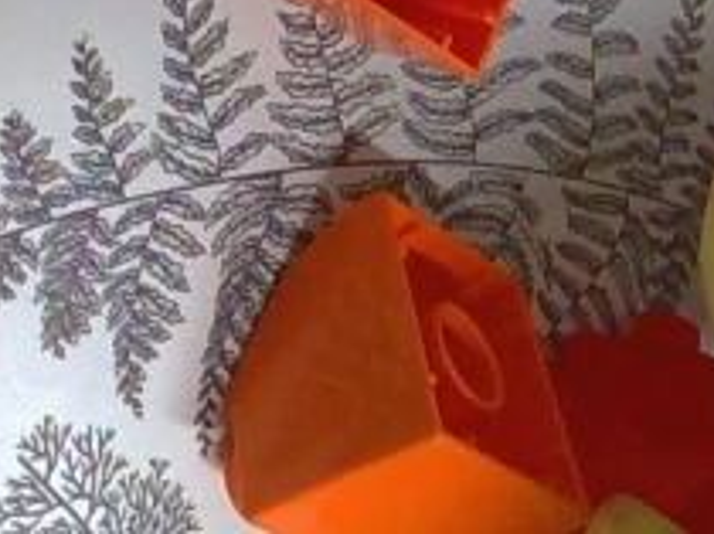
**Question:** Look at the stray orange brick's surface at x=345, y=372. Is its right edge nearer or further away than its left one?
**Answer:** Nearer

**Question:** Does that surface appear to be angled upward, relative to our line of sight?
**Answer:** Yep

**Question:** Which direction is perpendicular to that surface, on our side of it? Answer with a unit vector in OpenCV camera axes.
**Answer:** (-0.61, -0.32, -0.73)

